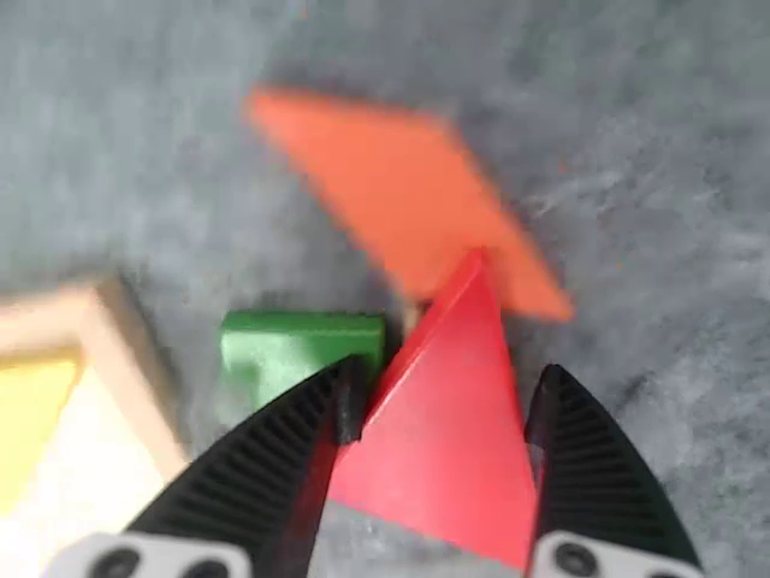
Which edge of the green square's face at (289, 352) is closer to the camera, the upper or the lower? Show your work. Normal (right, down, forward): x=-0.07, y=0.46, z=-0.88
Result: upper
